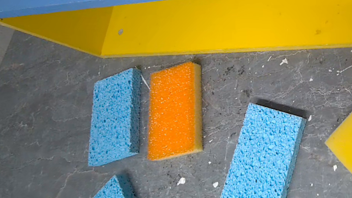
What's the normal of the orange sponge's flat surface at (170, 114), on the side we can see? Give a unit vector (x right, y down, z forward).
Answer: [-0.69, -0.20, -0.70]
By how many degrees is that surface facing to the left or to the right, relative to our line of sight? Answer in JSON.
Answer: {"direction": "left", "degrees": 45}
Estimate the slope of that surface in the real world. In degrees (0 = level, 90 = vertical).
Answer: 0°
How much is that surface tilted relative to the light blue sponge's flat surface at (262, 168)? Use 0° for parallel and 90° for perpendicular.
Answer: 0°
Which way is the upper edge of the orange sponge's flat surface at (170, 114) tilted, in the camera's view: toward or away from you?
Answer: Away
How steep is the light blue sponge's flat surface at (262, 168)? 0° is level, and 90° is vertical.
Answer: 0°
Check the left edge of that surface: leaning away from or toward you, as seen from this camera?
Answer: Away
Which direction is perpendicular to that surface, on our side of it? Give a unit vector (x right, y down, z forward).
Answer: [-0.69, -0.19, -0.70]
